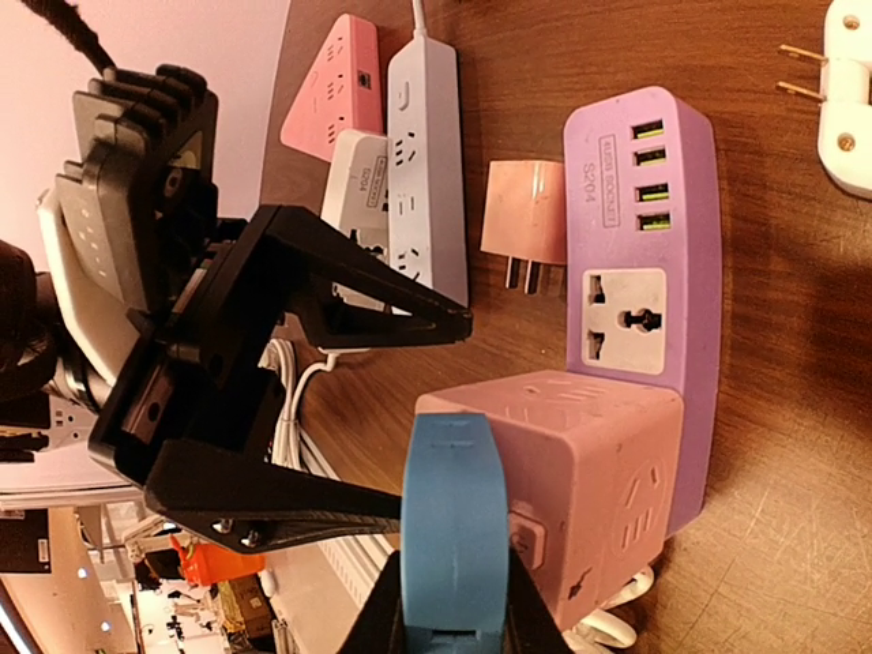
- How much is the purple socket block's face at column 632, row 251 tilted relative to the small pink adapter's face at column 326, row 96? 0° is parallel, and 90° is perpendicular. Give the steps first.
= Normal (right, down, forward): [-0.81, 0.04, -0.58]
Other normal: [-0.70, 0.01, -0.71]
Result: 10°
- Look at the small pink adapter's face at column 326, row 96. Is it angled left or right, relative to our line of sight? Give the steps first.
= Normal (right, down, forward): [-0.70, 0.01, -0.71]
Result: left
